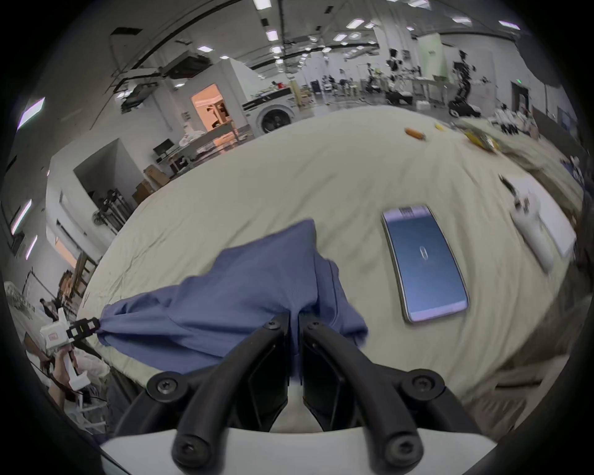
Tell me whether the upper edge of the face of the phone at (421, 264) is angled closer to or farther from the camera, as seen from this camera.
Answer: Farther from the camera.
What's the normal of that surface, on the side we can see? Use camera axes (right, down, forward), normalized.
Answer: [-0.30, -0.64, -0.71]
